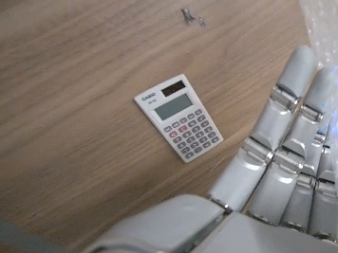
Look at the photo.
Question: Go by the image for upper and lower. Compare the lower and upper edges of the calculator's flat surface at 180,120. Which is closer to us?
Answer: Upper

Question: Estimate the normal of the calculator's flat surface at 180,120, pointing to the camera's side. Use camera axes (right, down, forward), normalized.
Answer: (0.07, 0.28, -0.96)

